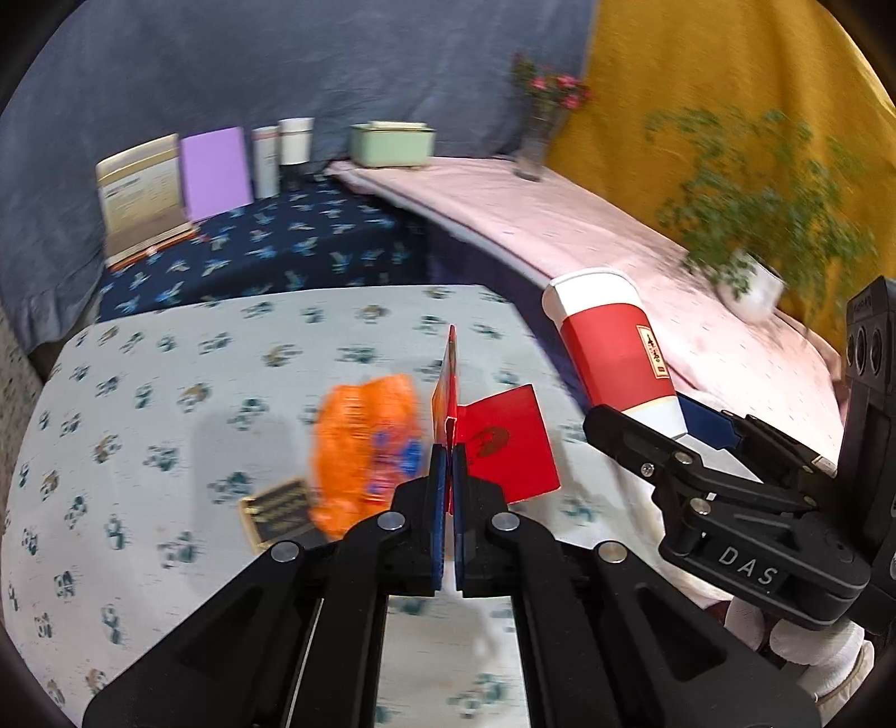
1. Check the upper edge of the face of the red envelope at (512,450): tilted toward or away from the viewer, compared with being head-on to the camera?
Away from the viewer
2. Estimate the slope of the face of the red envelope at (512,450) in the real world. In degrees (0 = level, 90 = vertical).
22°
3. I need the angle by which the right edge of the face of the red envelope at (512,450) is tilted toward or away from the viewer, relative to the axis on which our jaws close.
Toward the viewer by 14°
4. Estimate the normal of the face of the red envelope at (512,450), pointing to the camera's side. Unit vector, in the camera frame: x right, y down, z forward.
(-0.23, -0.69, -0.69)
